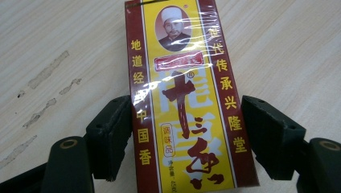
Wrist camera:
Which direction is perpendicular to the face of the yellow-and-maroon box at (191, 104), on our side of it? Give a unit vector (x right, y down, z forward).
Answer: [-0.03, -0.29, -0.96]
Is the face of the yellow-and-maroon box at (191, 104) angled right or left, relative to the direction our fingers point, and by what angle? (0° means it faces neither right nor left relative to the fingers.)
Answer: 2° left
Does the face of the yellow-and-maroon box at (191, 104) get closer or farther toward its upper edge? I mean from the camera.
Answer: Farther
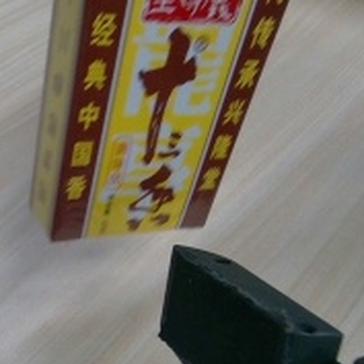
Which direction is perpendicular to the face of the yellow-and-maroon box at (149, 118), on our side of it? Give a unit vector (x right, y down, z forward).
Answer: [0.54, 0.34, -0.77]
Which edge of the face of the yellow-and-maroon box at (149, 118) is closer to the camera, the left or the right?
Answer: The left edge
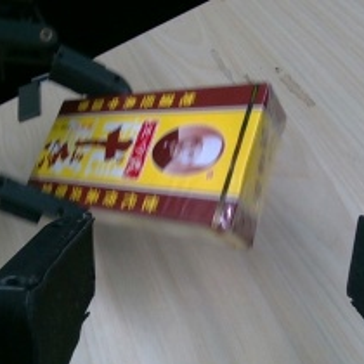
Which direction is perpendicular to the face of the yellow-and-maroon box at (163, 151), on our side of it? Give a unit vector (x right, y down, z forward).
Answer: [-0.48, -0.42, -0.77]
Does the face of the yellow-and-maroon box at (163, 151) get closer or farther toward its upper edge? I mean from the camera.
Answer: Farther
